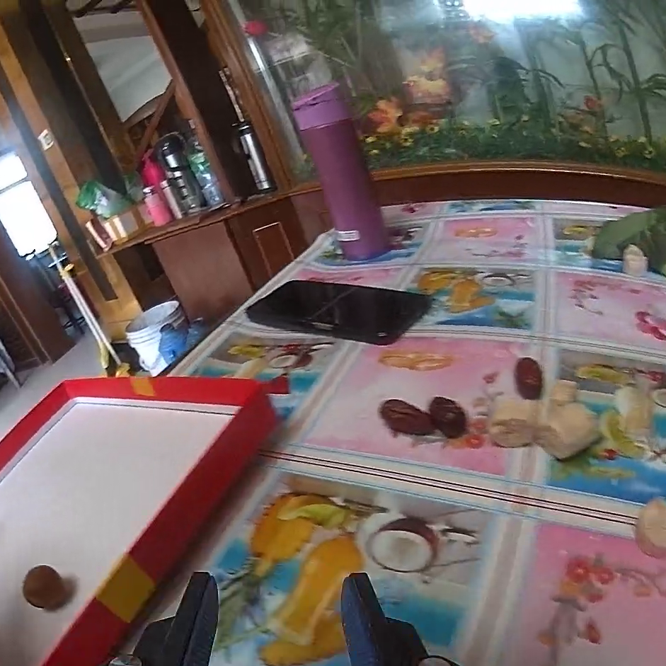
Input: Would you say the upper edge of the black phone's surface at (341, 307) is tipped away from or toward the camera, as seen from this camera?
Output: Away from the camera.
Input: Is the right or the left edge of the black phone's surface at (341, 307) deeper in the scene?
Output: The left edge.
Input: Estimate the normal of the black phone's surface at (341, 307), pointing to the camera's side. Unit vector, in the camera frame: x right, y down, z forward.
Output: [-0.22, -0.85, -0.49]
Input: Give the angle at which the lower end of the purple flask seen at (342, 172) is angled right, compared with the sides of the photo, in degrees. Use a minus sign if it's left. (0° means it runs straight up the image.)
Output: 19
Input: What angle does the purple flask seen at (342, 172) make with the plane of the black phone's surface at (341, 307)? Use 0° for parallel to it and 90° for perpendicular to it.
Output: 86 degrees.
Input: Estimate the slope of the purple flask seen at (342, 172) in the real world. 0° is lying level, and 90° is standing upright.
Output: 89 degrees.
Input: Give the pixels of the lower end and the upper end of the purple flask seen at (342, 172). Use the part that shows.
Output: (369, 258) and (311, 88)
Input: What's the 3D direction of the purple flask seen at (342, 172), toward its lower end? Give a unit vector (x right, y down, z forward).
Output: [0.27, 0.86, 0.44]
